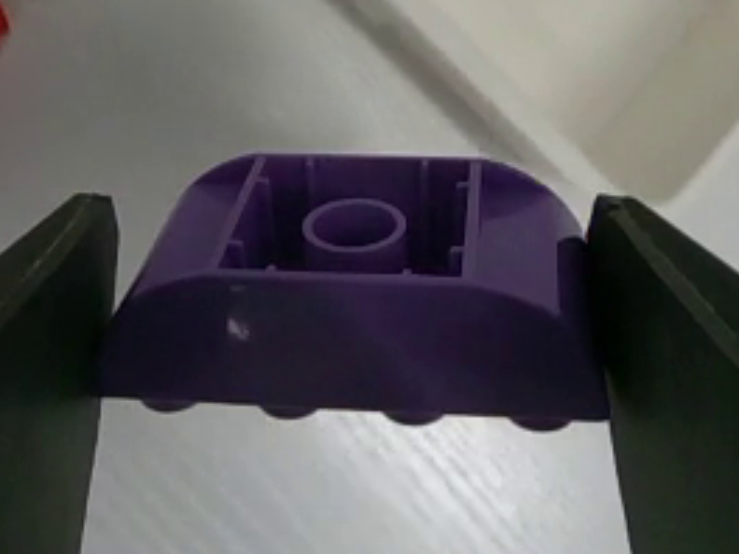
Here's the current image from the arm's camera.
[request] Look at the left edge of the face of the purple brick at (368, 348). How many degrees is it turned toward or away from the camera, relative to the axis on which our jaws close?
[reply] 3 degrees away from the camera
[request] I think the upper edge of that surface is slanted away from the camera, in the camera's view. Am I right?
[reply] nope
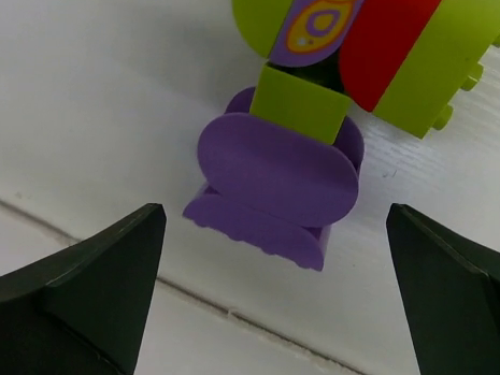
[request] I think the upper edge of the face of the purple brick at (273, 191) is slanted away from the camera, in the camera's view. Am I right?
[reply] nope
